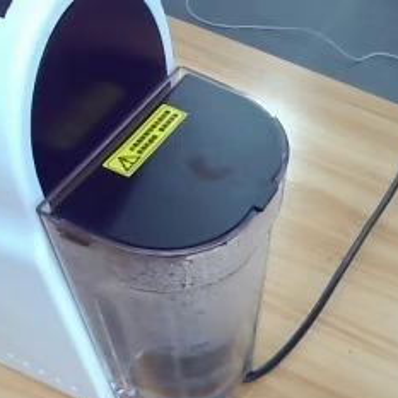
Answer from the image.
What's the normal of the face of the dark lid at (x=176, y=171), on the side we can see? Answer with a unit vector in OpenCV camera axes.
(-0.01, -0.75, -0.66)
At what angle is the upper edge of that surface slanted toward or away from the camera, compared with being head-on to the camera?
51° away from the camera
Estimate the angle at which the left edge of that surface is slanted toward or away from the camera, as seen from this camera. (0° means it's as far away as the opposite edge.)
4° away from the camera
